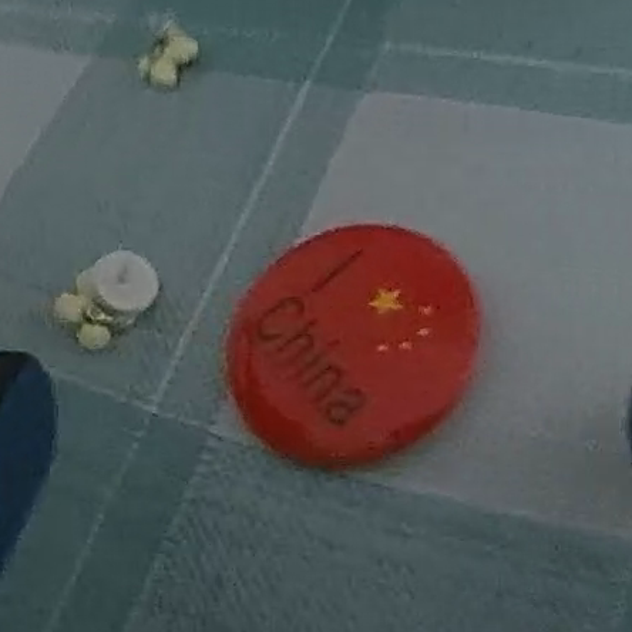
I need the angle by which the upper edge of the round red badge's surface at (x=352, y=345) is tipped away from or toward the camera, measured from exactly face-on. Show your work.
Normal (right, down, forward): [-0.24, -0.43, -0.87]
Result: 24° away from the camera
